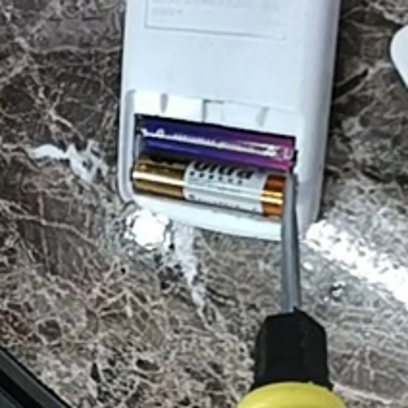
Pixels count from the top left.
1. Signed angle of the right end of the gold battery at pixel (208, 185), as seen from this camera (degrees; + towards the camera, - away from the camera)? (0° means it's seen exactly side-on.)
21
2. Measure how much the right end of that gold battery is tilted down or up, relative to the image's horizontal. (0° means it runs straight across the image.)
Down by 9 deg
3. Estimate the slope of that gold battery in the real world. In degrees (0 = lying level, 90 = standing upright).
5 deg
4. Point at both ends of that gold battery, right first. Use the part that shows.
(284, 197) and (132, 173)
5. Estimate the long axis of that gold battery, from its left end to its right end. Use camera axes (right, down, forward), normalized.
[0.92, 0.15, -0.36]
